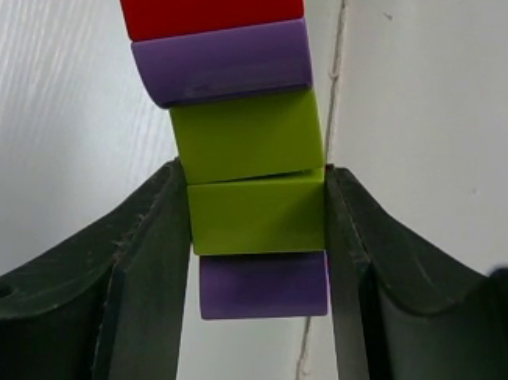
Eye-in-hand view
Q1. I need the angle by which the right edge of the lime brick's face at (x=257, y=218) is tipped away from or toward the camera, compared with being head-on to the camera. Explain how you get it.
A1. Normal (right, down, forward): (-0.06, 0.52, -0.85)
Result: Toward by 3 degrees

